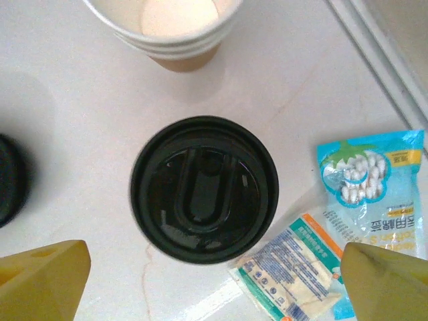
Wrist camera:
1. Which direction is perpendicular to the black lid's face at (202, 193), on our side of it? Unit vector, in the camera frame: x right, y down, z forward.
[0.10, 0.23, -0.97]
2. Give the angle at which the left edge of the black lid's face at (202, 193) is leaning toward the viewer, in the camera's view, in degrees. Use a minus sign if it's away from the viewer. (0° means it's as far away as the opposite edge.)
3
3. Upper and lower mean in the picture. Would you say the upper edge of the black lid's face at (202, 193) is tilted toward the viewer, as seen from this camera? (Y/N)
Y
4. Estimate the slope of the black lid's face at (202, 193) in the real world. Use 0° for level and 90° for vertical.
9°
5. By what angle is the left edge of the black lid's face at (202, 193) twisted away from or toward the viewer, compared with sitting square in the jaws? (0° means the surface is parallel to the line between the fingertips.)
toward by 6°
